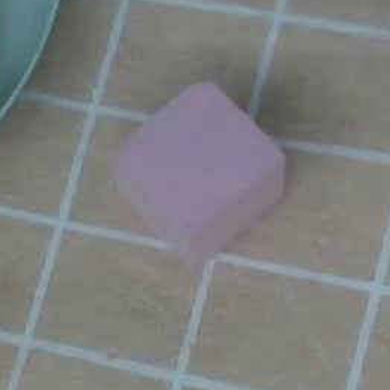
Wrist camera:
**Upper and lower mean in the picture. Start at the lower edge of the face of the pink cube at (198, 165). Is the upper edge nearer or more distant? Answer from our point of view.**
more distant

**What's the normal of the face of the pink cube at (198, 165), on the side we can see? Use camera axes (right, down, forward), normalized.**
(-0.05, -0.35, -0.94)

